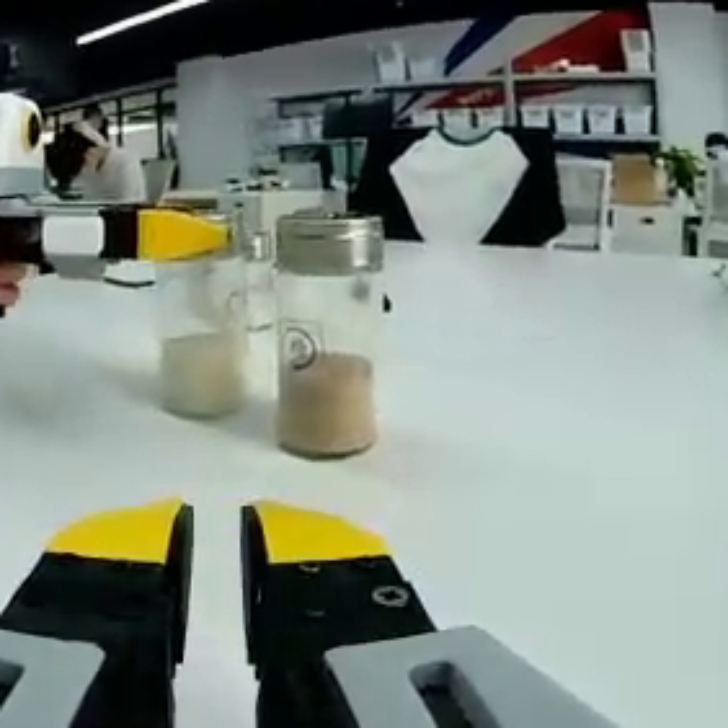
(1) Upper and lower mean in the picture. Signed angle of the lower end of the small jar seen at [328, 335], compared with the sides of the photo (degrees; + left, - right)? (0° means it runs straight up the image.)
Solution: 2
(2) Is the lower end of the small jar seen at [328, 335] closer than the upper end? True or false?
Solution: false
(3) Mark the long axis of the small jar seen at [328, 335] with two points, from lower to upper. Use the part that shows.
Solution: [322, 458] and [330, 213]
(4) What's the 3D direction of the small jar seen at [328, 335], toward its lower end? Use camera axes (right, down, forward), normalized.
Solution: x=-0.05, y=0.93, z=0.36
